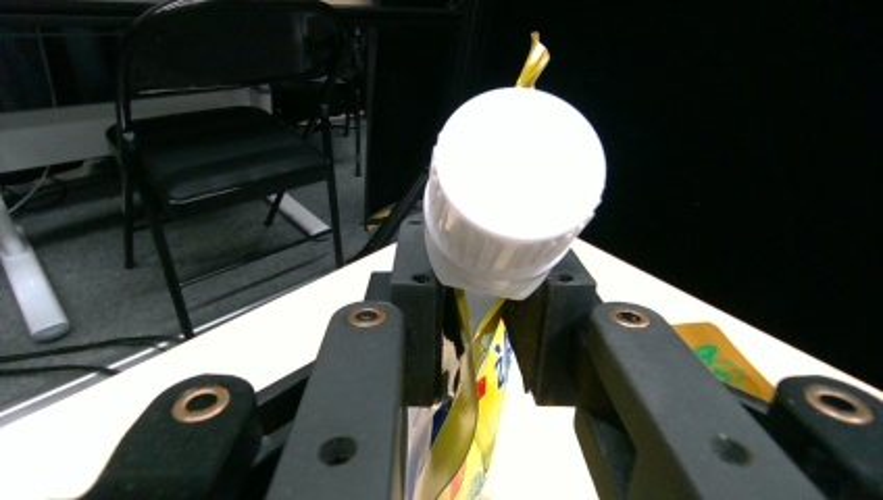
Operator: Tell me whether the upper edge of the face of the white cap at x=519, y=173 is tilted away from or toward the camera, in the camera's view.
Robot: Away from the camera.
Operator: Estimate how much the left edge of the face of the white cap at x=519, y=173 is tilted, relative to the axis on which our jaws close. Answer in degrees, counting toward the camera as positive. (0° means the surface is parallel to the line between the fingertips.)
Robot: -1
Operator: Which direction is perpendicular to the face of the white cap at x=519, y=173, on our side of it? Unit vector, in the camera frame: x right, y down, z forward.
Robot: x=-0.02, y=-0.22, z=-0.98
